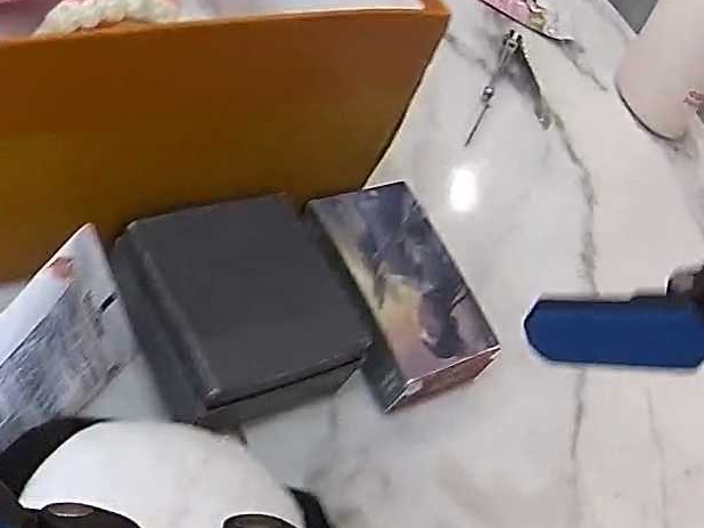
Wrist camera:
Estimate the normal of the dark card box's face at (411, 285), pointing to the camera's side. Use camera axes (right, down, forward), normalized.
(0.42, -0.58, -0.70)
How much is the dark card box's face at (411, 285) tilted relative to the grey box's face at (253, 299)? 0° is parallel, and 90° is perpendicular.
1°
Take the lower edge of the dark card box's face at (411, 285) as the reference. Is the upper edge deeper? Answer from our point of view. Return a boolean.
true
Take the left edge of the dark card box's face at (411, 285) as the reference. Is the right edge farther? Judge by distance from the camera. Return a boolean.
true
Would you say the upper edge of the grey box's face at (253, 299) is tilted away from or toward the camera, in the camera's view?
away
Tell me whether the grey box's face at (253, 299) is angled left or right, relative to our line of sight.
right
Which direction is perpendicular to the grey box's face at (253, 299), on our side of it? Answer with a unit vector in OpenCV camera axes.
(0.44, -0.57, -0.69)
